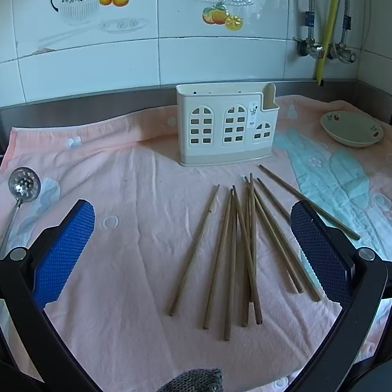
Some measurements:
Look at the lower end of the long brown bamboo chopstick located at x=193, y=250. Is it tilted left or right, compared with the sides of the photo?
left
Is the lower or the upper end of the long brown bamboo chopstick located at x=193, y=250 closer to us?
the lower end
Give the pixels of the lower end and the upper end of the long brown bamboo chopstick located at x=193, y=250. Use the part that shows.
x=169, y=315 and x=216, y=184
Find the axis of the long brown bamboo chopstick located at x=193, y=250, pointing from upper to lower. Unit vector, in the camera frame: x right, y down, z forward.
(-0.27, 0.66, -0.70)
